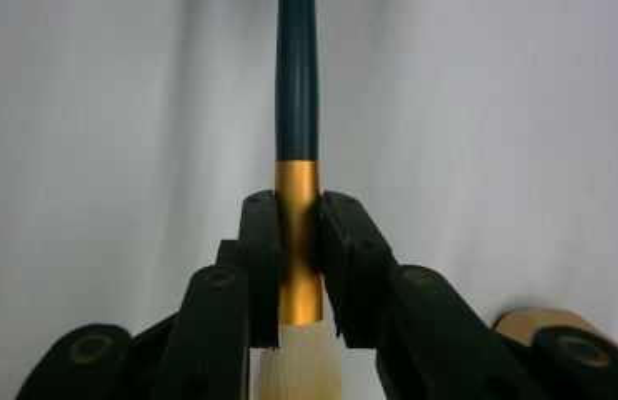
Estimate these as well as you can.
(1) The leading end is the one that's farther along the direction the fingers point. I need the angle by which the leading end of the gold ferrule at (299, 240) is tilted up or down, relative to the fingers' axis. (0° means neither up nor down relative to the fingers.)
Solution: up by 74°
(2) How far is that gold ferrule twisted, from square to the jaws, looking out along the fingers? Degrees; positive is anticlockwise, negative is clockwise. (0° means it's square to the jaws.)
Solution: 2
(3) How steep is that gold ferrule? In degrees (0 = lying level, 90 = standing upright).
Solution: 2°
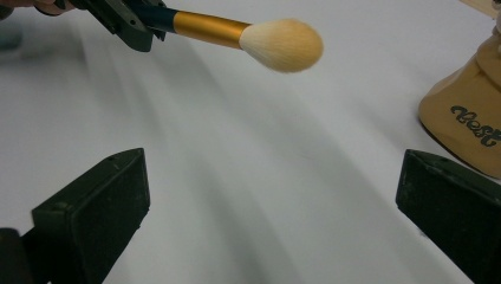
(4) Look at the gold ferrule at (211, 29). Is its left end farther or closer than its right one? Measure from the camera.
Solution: farther
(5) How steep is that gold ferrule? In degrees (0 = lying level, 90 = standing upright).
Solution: 8°
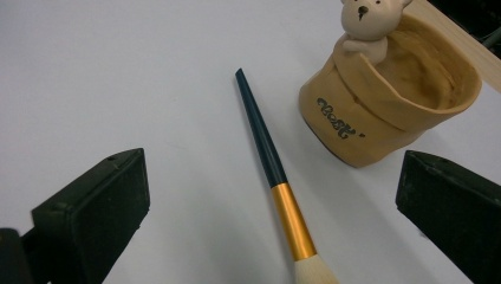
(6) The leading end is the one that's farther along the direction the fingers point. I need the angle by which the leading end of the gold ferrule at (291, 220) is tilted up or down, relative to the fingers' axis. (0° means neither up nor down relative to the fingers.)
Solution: up by 47°
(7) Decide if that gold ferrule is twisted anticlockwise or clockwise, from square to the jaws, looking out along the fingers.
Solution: anticlockwise
